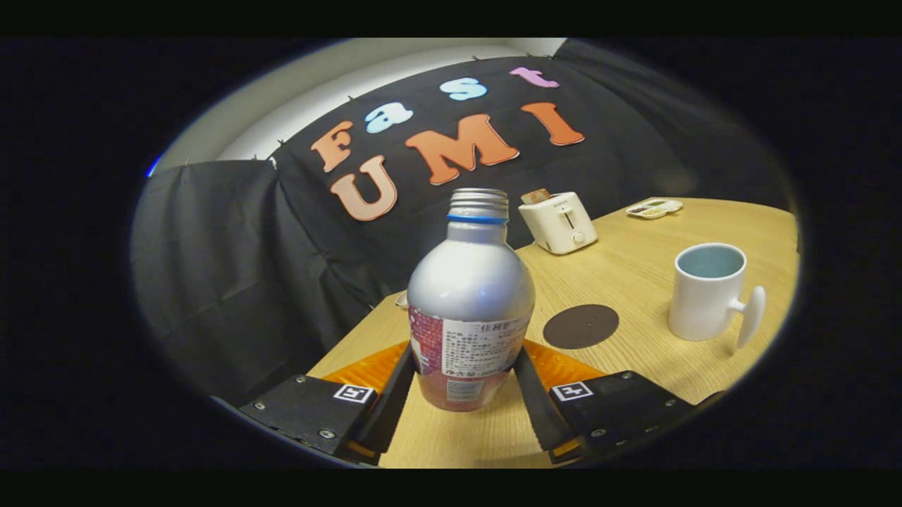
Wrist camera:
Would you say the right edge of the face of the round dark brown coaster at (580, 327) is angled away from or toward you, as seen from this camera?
Toward me.

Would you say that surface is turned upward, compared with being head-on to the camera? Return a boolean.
True

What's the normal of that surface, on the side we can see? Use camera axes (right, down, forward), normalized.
x=-0.47, y=-0.87, z=-0.16

